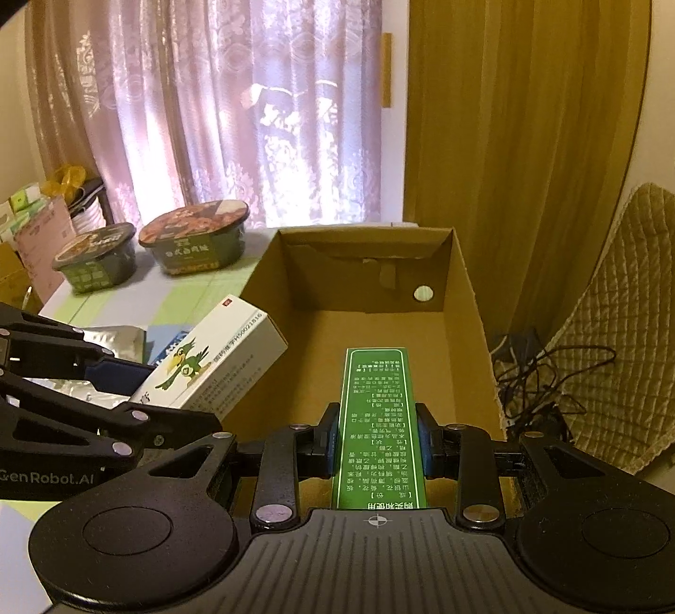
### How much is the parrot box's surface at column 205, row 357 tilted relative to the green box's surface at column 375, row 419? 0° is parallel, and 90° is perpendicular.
19°

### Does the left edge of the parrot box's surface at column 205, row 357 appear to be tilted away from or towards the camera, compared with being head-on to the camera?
Away

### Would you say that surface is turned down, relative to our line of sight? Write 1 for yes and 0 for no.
0

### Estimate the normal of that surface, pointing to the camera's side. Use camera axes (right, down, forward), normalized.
x=-0.28, y=-0.68, z=-0.68

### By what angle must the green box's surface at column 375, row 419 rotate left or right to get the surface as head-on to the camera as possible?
Turn it 4° right

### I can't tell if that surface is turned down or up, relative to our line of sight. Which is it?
Up

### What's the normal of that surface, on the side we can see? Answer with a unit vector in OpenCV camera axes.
x=-0.11, y=-0.88, z=-0.47

